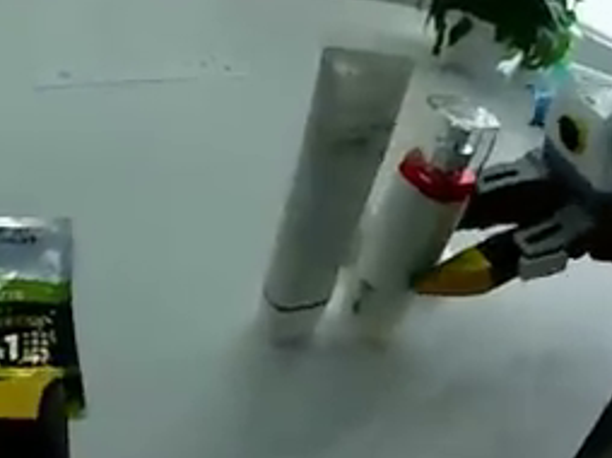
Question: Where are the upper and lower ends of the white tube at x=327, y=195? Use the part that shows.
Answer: x=373, y=47 and x=282, y=342

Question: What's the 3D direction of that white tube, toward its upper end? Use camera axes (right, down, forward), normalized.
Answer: x=0.24, y=-0.80, z=-0.55

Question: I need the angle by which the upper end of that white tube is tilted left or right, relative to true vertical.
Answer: left by 2°

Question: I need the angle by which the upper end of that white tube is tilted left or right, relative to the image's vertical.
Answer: right by 17°

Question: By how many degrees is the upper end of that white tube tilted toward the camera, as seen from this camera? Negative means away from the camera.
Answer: 32

